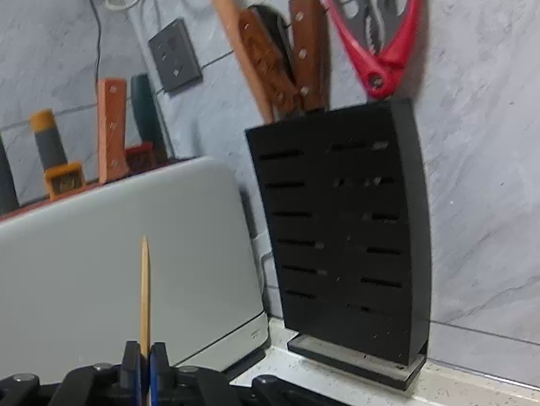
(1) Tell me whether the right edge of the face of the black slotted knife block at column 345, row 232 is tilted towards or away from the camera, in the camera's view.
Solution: towards the camera
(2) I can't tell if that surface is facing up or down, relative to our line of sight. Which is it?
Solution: down
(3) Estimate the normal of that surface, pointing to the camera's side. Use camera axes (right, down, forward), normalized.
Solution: (-0.65, 0.27, -0.71)
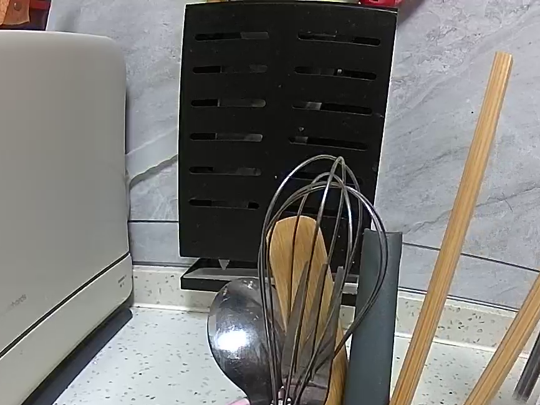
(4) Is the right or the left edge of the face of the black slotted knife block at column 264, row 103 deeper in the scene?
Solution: the left edge
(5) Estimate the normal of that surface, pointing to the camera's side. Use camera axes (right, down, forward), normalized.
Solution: (-0.21, 0.19, -0.96)
